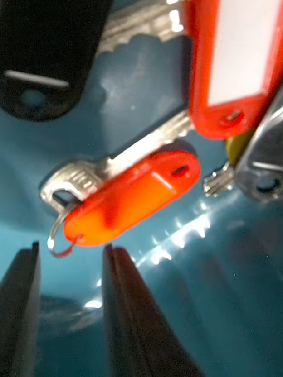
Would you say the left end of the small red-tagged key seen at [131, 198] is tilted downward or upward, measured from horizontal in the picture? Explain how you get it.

Ends: left [67, 239]; right [195, 156]
Result: downward

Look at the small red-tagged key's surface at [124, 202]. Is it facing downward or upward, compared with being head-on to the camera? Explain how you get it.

Normal (right, down, forward): x=0.28, y=0.69, z=-0.66
Result: downward

